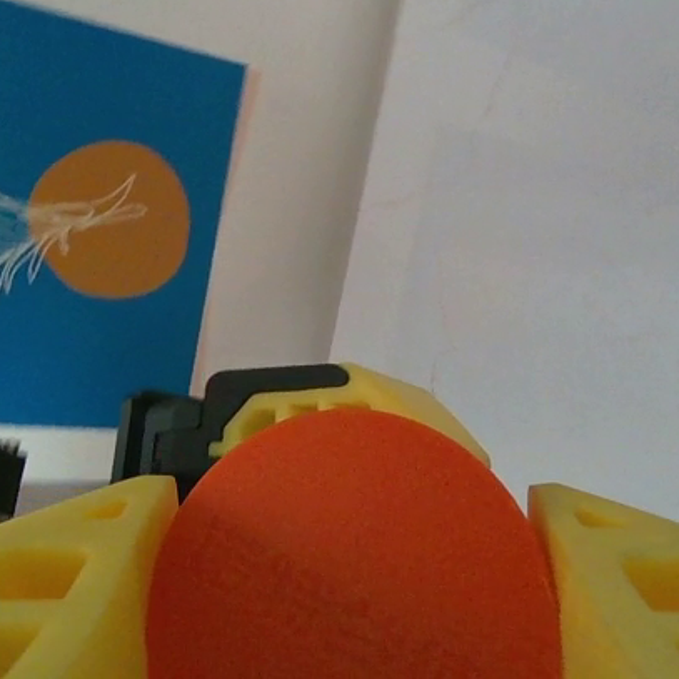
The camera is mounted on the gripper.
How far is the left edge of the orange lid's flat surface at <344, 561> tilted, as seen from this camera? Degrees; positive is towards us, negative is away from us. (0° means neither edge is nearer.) 0
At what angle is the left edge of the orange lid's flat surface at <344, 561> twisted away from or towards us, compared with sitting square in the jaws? 0 degrees
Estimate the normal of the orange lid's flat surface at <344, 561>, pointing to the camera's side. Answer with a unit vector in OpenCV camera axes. x=-0.01, y=-0.31, z=-0.95
